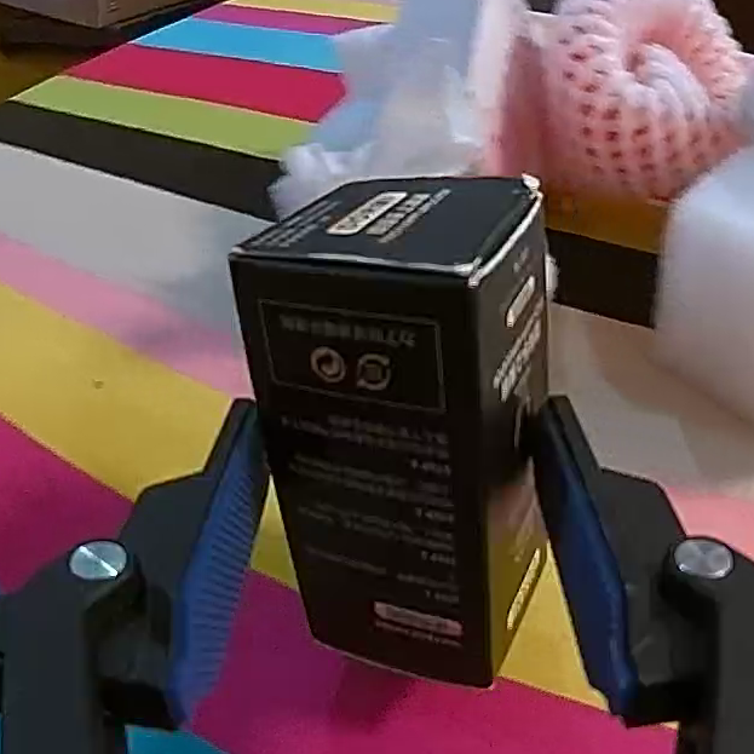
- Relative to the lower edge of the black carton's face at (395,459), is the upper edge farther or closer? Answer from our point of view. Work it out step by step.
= Normal (right, down, forward): [-0.42, 0.47, -0.77]
Result: closer
